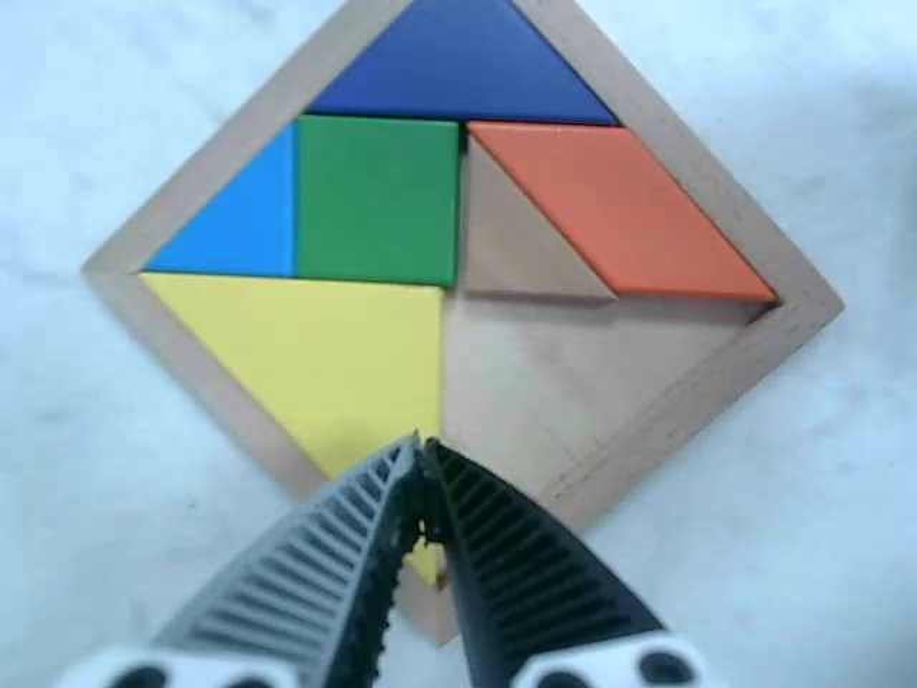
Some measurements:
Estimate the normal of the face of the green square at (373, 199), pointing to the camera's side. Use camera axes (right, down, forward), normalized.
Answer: [-0.05, 0.09, -0.99]
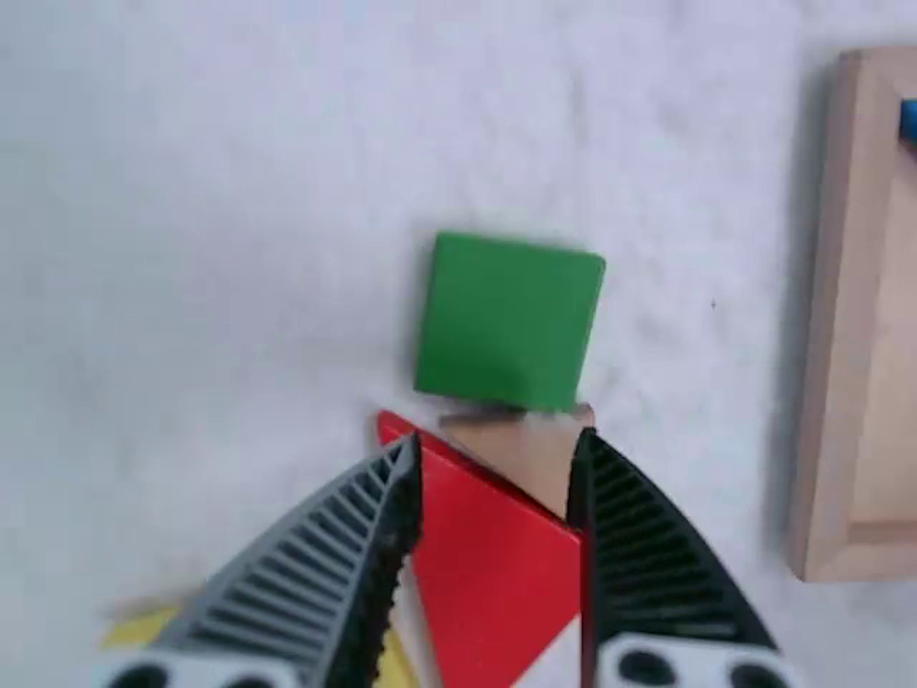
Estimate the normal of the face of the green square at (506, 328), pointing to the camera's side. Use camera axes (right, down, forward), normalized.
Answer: [-0.02, 0.27, -0.96]
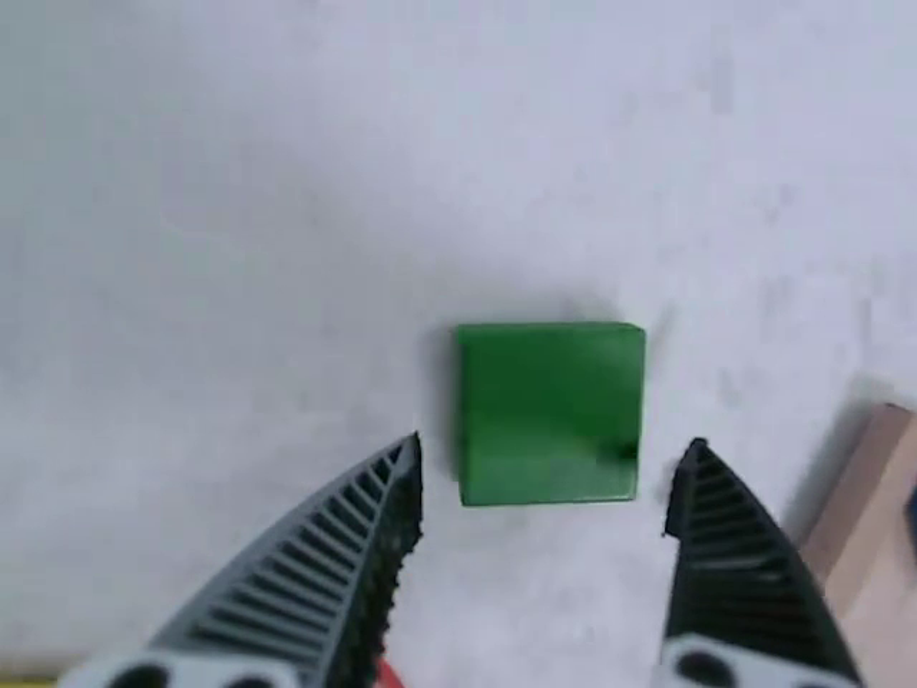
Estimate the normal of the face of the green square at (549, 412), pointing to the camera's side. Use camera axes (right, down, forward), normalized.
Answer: [0.08, 0.17, -0.98]
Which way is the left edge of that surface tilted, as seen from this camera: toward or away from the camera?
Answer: Toward
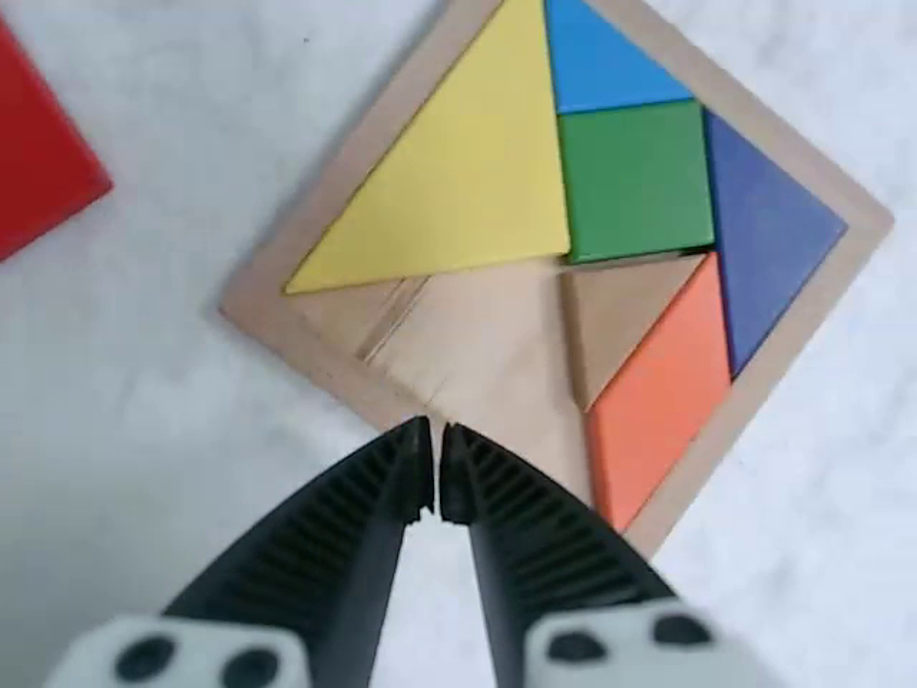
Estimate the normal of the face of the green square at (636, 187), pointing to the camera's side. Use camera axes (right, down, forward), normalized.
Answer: [0.05, 0.02, -1.00]
